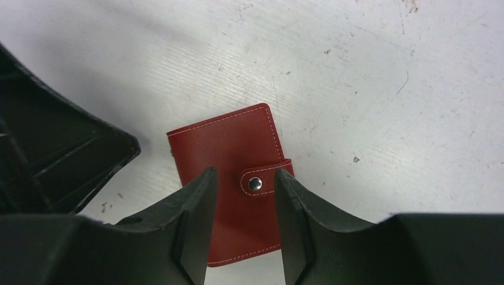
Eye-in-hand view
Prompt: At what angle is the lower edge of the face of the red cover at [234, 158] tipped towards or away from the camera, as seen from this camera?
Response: 8 deg away

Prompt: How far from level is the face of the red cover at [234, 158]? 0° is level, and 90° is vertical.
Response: 1 deg

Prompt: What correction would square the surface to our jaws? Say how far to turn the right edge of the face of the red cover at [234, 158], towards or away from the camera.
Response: 0 deg

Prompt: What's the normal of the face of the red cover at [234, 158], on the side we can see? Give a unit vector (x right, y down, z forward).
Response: [0.02, 0.07, -1.00]

